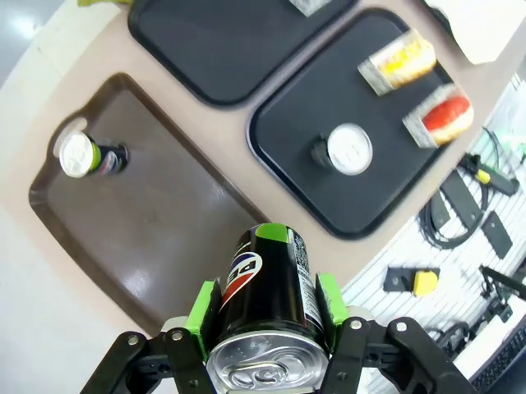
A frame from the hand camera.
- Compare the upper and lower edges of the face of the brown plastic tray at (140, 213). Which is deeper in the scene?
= The lower edge.
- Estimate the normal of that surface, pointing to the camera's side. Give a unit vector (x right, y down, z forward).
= [0.03, 0.15, -0.99]
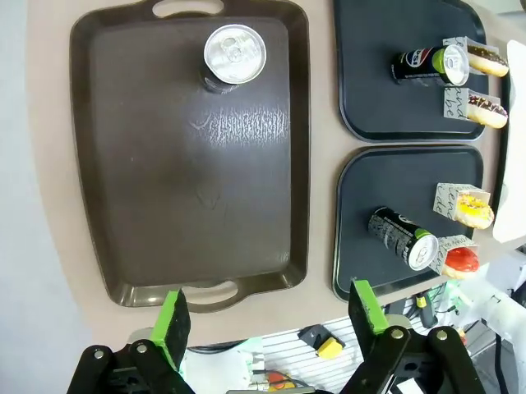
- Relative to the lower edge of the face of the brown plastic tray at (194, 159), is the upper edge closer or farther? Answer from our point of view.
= Closer.
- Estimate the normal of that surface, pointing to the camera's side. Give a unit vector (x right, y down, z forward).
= [0.22, 0.29, -0.93]
